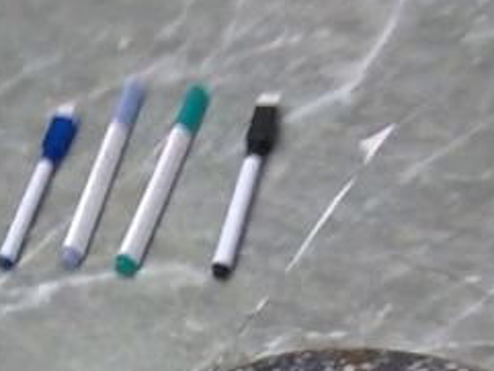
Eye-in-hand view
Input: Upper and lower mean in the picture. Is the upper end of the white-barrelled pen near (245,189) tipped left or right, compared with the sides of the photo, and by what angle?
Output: Right by 17°.
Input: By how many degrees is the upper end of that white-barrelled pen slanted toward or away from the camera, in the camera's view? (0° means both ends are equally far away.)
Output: Away from the camera by 35°.
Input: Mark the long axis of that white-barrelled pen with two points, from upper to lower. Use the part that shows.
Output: (273,94) and (218,277)
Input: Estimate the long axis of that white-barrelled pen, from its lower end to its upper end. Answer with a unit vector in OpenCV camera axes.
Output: [0.21, -0.80, 0.57]
